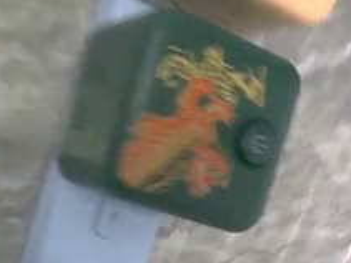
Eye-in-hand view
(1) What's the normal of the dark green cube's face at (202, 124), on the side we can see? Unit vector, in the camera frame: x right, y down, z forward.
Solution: (0.45, 0.03, -0.89)
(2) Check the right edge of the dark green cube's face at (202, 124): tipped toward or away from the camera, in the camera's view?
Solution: Away.
